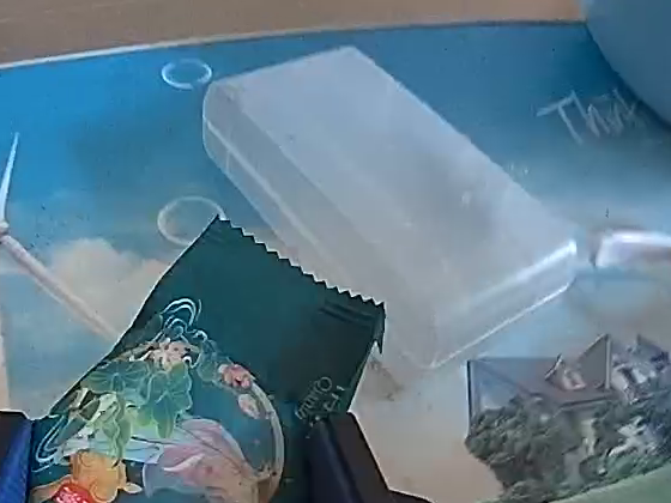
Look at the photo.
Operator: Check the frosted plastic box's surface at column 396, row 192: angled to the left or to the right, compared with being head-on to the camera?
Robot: Right
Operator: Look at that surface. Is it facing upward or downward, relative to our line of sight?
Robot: Up
